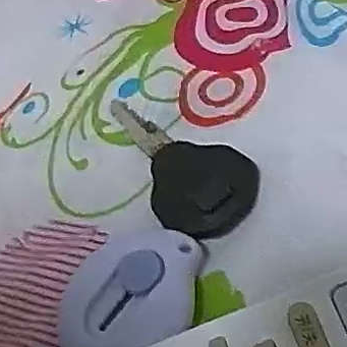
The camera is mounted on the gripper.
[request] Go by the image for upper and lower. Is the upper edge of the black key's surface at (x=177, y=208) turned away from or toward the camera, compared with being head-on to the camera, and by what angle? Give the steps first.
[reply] Normal (right, down, forward): [-0.35, -0.58, -0.73]
Result: Away from the camera by 35°
